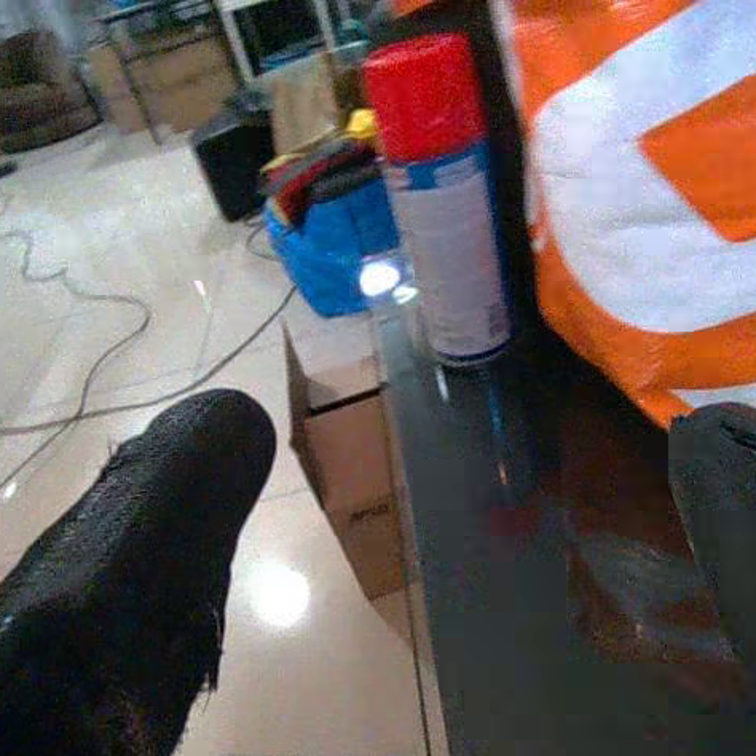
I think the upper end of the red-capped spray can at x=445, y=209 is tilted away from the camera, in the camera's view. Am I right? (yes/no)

No

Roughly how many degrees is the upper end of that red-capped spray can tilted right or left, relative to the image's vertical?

Left by 12°

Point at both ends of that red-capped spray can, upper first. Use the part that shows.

x=410, y=39 and x=477, y=362

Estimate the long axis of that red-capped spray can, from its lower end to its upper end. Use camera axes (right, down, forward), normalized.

[-0.25, -0.74, -0.62]

